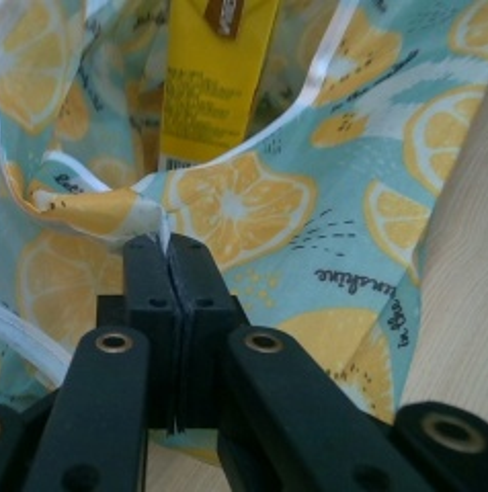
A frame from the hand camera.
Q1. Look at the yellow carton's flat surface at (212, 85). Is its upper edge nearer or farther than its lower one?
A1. Nearer.

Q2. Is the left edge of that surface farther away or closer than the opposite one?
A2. Farther away.

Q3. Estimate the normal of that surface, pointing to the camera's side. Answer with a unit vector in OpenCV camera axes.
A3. x=-0.12, y=0.71, z=-0.70

